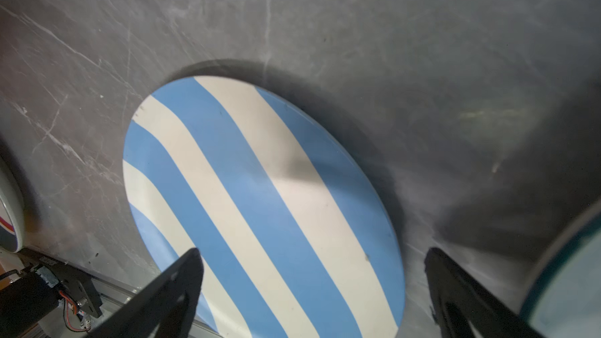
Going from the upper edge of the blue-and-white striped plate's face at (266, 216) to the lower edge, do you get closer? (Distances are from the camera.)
no
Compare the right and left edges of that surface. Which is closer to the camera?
right
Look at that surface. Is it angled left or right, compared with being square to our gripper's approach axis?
left
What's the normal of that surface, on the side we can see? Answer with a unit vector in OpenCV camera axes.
x=-0.40, y=0.46, z=-0.79
